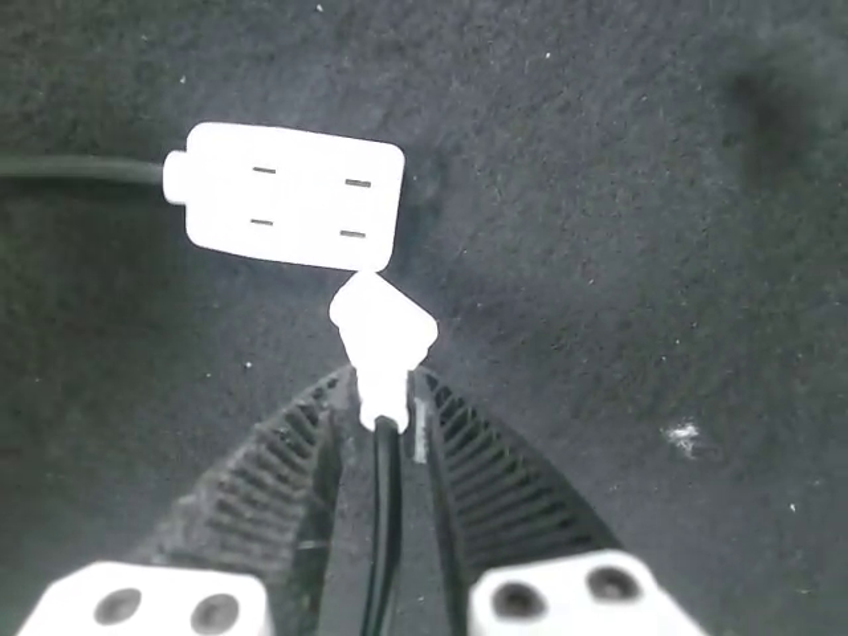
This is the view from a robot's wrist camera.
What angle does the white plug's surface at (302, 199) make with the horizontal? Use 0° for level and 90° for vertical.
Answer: 3 degrees
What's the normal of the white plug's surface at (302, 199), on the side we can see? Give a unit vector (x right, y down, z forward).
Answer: [0.08, 0.29, -0.95]
